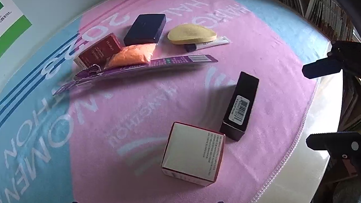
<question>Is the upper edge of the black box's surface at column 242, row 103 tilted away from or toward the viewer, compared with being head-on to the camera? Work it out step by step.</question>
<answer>Normal (right, down, forward): [-0.04, -0.55, -0.83]
Result: away</answer>
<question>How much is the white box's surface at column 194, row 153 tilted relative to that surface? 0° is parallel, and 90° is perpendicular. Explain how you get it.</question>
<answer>Normal (right, down, forward): [-0.03, -0.54, -0.84]
Other normal: [-0.04, -0.55, -0.83]
Result: 2°</answer>
